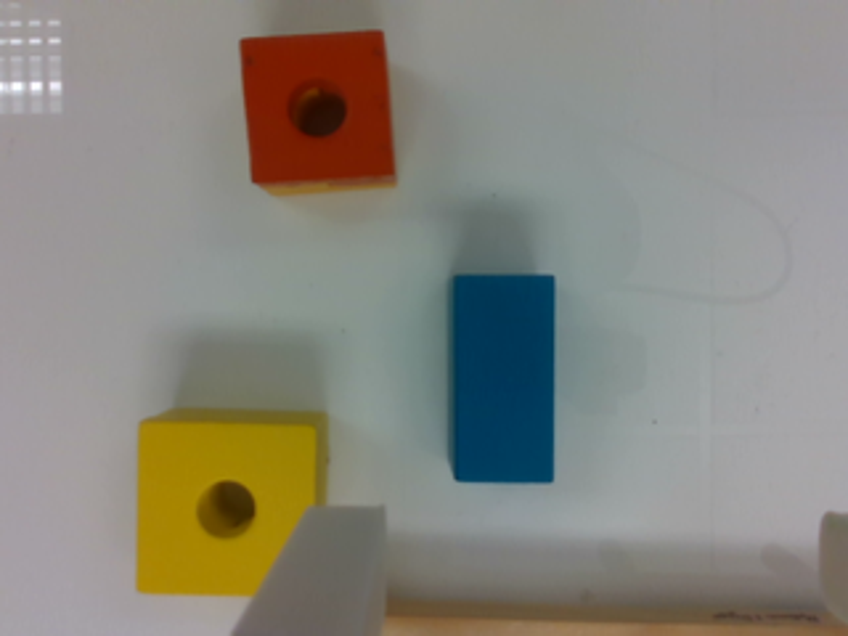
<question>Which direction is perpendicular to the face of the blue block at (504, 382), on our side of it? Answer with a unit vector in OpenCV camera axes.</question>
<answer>(-0.01, 0.04, -1.00)</answer>
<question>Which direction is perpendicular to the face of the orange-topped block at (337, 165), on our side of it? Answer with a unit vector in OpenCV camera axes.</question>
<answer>(-0.01, 0.05, -1.00)</answer>
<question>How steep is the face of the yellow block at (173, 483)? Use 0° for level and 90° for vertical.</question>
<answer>1 deg</answer>
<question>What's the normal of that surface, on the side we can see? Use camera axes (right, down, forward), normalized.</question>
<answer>(-0.01, 0.03, -1.00)</answer>
